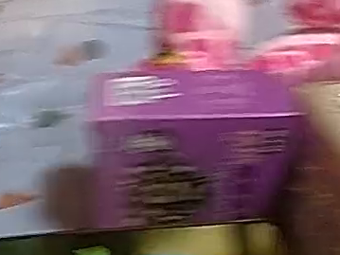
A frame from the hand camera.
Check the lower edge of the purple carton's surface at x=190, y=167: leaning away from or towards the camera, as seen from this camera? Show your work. Normal (right, down, forward): [0.08, 0.47, -0.88]
Result: Away.
